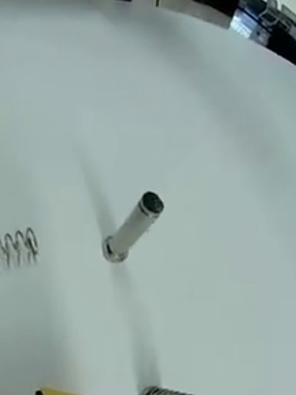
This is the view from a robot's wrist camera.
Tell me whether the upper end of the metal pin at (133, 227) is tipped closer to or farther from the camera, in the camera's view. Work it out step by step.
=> Ends: upper (159, 196); lower (106, 258)
Axis, lower to upper (right, down, forward): [0.40, -0.50, -0.77]
Result: closer
